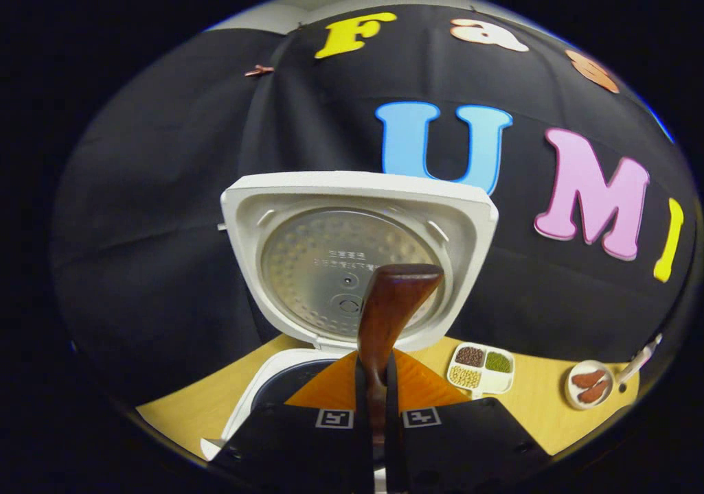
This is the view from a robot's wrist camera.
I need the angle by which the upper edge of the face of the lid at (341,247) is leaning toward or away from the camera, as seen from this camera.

31 degrees toward the camera.

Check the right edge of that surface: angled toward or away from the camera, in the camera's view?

Toward the camera.

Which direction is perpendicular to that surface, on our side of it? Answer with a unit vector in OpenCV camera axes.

[-0.14, 0.51, -0.85]

